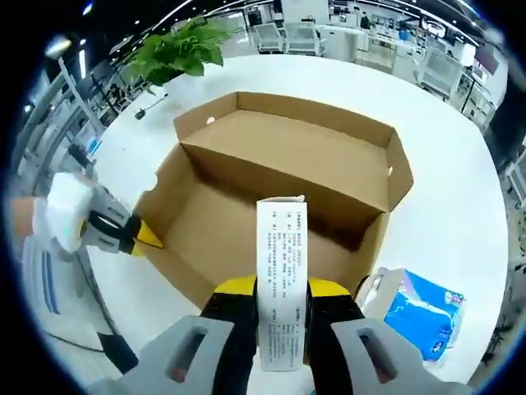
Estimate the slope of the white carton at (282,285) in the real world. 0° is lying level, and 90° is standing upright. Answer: 23°
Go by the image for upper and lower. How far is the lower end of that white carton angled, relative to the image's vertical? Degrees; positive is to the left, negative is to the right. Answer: 0
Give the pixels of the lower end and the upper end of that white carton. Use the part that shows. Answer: (281,371) and (282,196)
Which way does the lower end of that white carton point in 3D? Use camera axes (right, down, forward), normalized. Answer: x=0.00, y=0.99, z=-0.11
